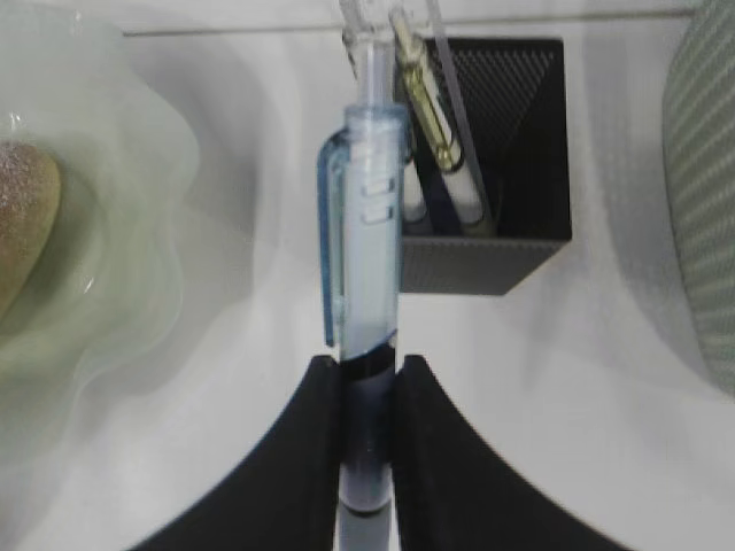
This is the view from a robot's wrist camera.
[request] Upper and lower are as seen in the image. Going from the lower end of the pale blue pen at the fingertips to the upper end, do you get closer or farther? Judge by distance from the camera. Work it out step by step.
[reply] Ends: upper (367,34); lower (362,512)
Axis, lower to upper (right, down, forward): x=0.01, y=-0.93, z=-0.37
Result: closer
